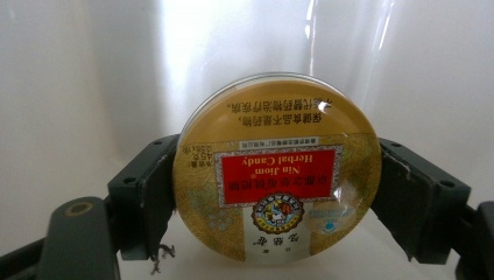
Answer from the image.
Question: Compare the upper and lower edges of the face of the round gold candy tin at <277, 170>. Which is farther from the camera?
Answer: lower

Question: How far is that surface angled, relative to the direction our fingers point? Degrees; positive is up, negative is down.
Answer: -2

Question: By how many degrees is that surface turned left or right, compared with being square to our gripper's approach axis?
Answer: 3 degrees right

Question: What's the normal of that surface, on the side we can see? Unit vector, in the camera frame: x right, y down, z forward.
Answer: [0.05, 0.35, -0.94]

